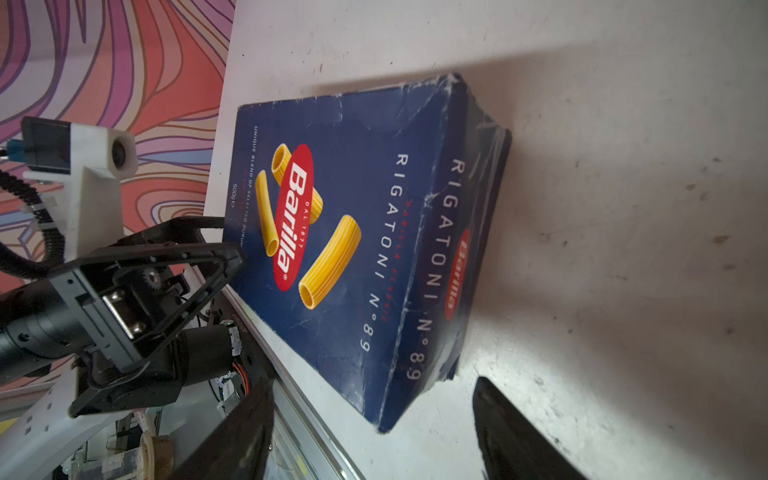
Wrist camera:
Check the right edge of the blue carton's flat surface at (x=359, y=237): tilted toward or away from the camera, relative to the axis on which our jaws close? toward the camera
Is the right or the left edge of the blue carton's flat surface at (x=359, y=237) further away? the left edge
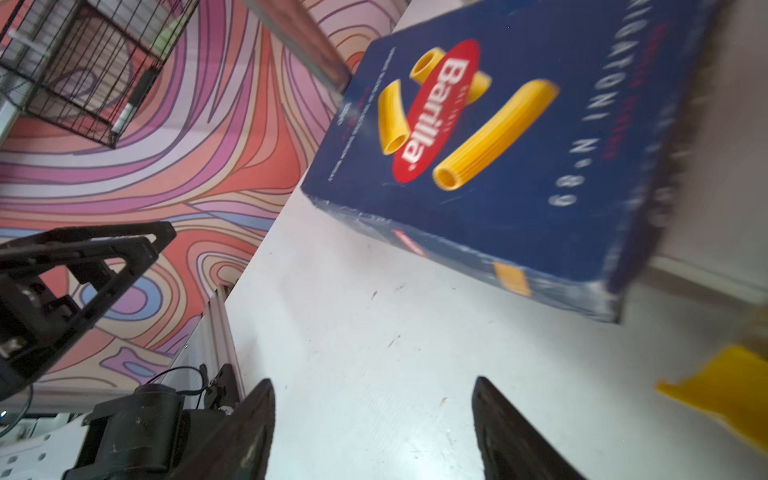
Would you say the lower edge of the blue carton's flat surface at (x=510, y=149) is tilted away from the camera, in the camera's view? no
